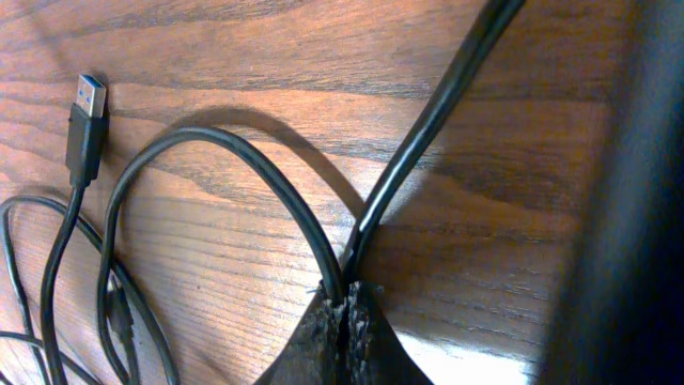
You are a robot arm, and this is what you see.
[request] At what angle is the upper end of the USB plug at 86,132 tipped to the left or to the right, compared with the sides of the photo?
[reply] Right by 5 deg
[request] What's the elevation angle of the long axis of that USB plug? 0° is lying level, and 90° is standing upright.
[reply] 4 deg
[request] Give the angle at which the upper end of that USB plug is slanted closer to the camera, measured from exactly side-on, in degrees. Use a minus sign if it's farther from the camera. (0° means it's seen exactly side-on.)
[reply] 28
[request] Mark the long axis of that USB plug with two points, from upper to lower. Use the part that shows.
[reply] 92,76 and 81,187
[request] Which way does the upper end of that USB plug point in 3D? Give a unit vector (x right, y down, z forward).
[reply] x=0.40, y=-0.81, z=-0.43
